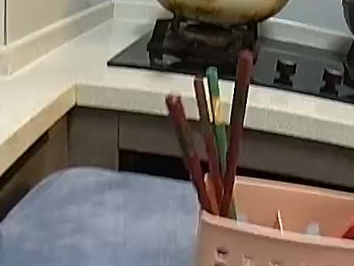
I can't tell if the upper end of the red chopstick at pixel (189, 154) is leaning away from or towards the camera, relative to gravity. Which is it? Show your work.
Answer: Ends: upper (170, 94); lower (209, 214)
Axis, lower to upper (right, down, forward): x=-0.25, y=-0.73, z=-0.63
Up: x=0.10, y=-0.91, z=-0.41
Result: towards the camera
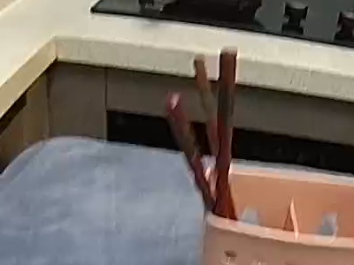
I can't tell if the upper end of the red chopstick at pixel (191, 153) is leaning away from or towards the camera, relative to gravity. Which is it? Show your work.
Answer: Ends: upper (170, 95); lower (213, 212)
Axis, lower to upper (right, down, forward): x=-0.26, y=-0.68, z=-0.69
Up: x=0.08, y=-0.86, z=-0.51
Result: towards the camera
